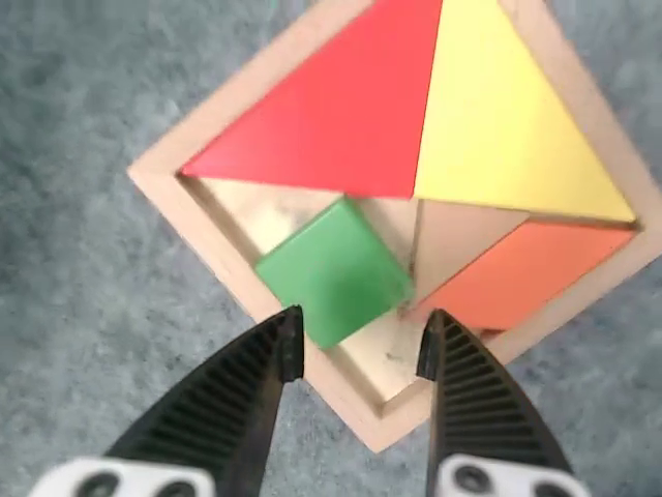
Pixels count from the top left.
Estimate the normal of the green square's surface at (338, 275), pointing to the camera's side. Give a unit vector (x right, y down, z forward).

x=0.00, y=0.25, z=-0.97

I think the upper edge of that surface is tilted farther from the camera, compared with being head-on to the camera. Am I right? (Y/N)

N

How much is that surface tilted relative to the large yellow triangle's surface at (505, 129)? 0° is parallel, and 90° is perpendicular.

3°

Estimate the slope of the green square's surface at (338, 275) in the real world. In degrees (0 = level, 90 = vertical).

3°

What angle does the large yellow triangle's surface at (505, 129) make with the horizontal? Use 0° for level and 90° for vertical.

1°

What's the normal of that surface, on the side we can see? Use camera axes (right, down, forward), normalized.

x=0.03, y=0.20, z=-0.98

